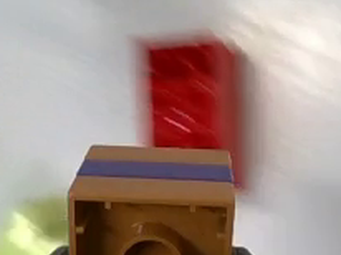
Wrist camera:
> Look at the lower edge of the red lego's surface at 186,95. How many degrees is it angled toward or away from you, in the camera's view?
Toward by 6 degrees
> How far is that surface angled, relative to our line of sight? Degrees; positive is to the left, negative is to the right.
18
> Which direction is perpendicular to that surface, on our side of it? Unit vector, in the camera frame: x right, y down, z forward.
(-0.33, -0.06, -0.94)
